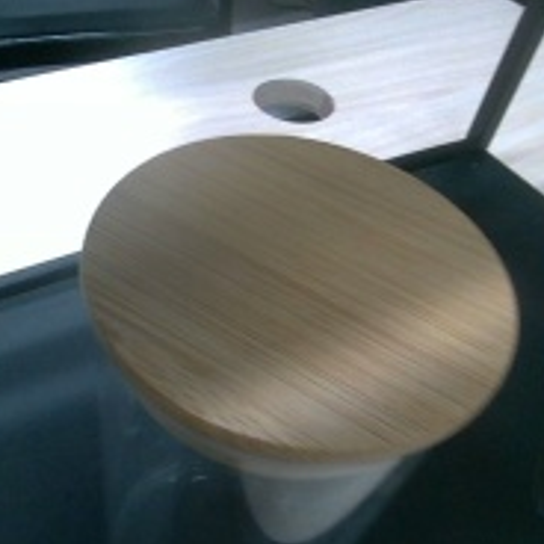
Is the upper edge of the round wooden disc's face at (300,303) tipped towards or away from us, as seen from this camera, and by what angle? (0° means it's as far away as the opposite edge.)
away by 42 degrees
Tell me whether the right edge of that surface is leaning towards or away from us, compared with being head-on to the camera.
away
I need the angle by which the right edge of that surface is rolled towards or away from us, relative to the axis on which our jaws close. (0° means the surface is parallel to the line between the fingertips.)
away by 4 degrees
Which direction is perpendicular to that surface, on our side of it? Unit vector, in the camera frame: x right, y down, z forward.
x=0.18, y=-0.69, z=-0.70
